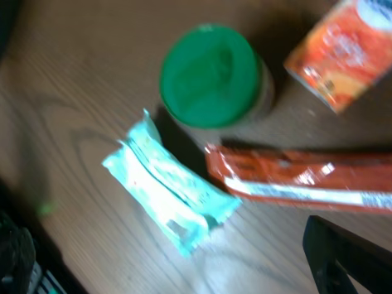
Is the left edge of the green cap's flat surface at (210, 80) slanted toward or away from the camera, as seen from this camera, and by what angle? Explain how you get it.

Normal (right, down, forward): x=-0.37, y=0.05, z=-0.93
Result: 19 degrees away.

